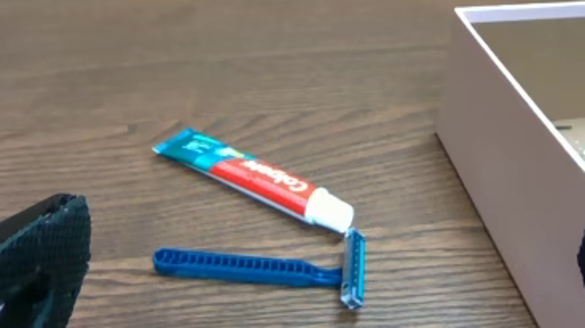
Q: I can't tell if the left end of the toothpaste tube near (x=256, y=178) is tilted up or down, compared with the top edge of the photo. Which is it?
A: Up.
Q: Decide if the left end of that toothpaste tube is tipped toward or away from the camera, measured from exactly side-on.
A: Away.
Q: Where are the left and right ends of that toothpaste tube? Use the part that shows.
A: (x=161, y=133) and (x=351, y=222)
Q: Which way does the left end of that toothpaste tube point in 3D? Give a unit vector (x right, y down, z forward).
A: [-0.80, -0.34, 0.49]
